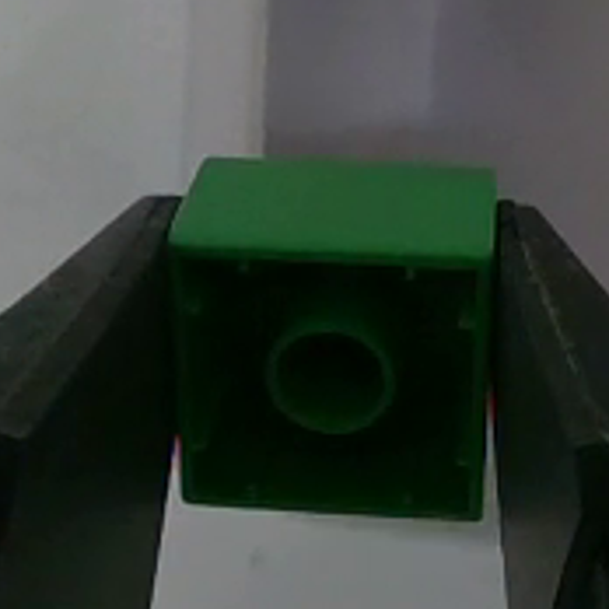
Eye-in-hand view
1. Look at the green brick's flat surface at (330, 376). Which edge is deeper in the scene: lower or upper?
lower
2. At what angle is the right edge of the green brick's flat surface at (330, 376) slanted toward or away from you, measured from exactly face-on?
toward by 3 deg
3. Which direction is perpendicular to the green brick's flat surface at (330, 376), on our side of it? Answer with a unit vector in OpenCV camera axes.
x=-0.06, y=0.43, z=-0.90
